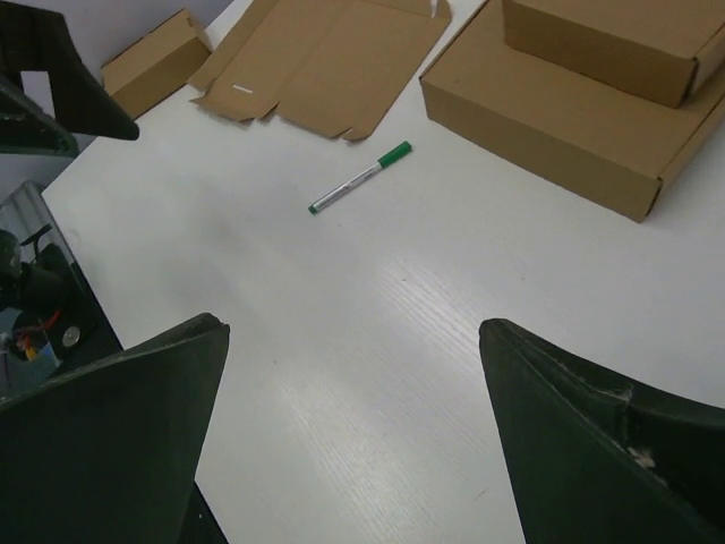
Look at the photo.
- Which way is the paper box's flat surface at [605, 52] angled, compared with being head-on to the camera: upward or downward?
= down
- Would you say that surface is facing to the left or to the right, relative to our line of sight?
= left
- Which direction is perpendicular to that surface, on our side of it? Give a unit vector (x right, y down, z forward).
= (-0.72, 0.68, -0.17)
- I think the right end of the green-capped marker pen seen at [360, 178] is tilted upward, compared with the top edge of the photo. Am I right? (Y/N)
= Y
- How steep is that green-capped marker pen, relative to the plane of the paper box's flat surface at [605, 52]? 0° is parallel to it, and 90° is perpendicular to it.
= 70 deg
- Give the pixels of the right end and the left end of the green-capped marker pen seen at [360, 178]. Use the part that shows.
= [410, 145] and [310, 211]
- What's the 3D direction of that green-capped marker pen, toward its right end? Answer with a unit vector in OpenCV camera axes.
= (0.84, -0.53, -0.13)
